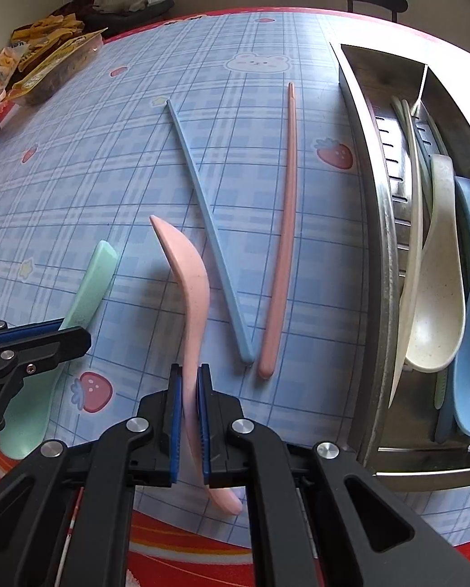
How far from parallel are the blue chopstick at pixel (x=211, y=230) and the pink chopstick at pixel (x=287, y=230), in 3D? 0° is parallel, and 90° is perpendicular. 26 degrees
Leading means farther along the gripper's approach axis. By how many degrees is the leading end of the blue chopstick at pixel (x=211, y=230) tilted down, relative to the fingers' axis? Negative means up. -55
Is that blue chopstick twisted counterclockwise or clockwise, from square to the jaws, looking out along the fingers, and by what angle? counterclockwise by 14 degrees
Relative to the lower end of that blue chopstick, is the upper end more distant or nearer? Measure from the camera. more distant
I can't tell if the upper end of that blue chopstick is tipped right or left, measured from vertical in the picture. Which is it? left
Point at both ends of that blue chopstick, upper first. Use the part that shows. (x=168, y=99) and (x=247, y=364)
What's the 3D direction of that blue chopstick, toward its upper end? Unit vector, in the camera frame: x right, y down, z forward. (-0.26, -0.91, 0.32)
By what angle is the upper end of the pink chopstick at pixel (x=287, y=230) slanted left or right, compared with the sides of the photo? right by 5 degrees
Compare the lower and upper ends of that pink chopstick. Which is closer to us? lower
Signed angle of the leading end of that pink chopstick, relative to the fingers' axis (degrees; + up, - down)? 62
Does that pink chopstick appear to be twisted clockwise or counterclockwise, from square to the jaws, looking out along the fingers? clockwise
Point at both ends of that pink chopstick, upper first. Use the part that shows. (x=291, y=82) and (x=264, y=378)
